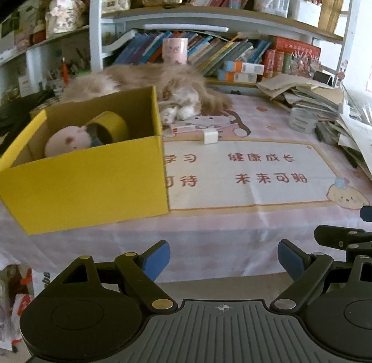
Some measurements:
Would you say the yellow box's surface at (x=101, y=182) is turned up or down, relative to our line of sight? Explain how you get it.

Normal (right, down, forward): [0.20, 0.66, -0.73]
Result: down

